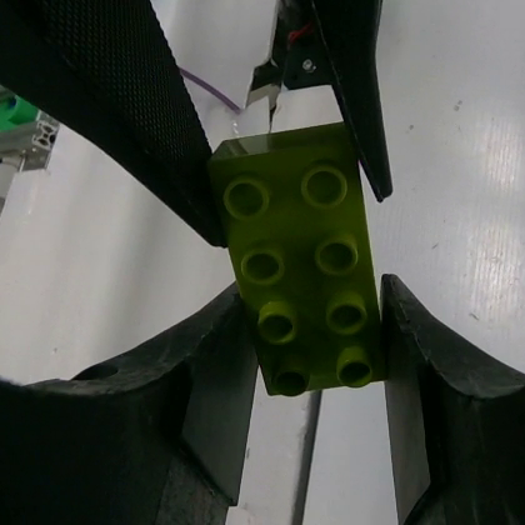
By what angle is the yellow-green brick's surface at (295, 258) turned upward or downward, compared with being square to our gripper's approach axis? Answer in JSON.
{"direction": "up", "degrees": 29}
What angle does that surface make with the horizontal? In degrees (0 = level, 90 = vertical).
52 degrees.
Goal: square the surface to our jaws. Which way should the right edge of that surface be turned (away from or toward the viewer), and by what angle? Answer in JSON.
{"turn": "toward", "degrees": 2}
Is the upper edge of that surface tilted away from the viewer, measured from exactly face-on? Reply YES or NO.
NO
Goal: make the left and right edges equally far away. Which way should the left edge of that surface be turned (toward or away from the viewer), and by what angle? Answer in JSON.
{"turn": "toward", "degrees": 3}
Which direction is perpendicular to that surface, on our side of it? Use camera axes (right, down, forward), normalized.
[-0.11, 0.44, -0.89]
